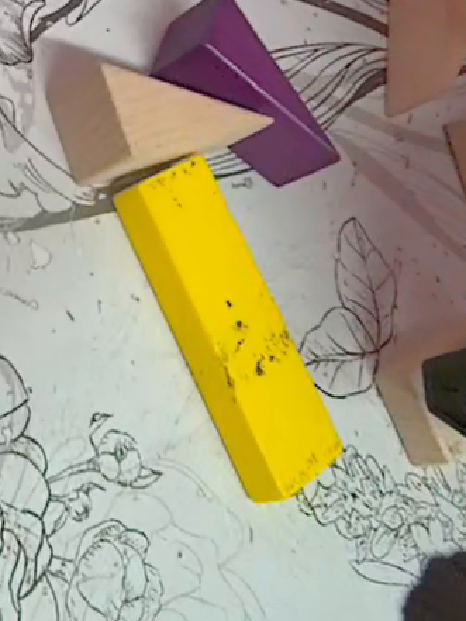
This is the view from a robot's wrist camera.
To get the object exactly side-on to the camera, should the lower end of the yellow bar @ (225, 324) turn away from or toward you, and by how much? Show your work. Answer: Ends: lower (304, 490); upper (154, 174)
Axis, upper to lower (right, down, forward): [0.43, 0.89, 0.13]
Result: Turn it toward me by 8°.
